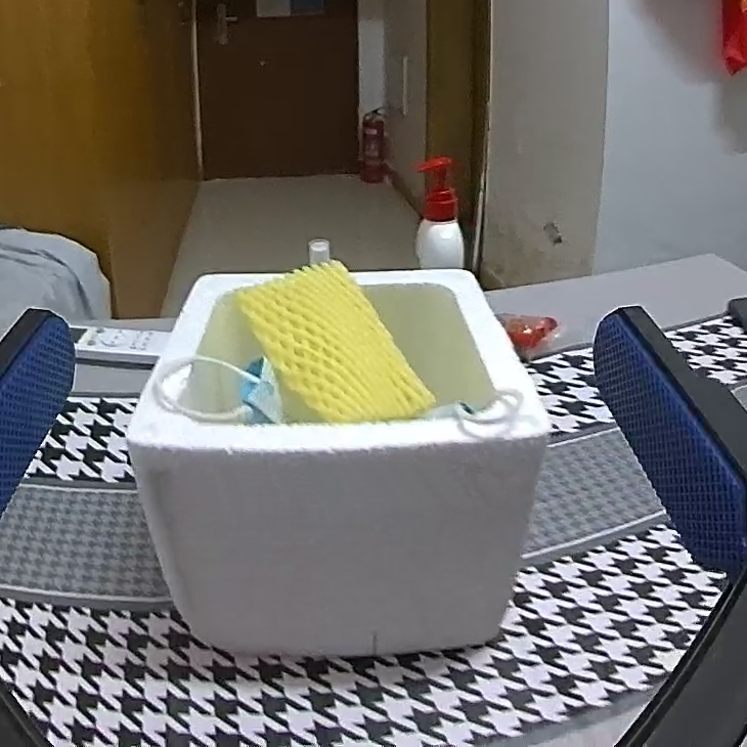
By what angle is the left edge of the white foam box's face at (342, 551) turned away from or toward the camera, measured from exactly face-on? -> 2° toward the camera
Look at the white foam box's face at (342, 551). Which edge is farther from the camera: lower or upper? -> The lower edge
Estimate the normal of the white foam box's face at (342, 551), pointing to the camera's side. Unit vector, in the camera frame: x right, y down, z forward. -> x=0.07, y=0.53, z=-0.84
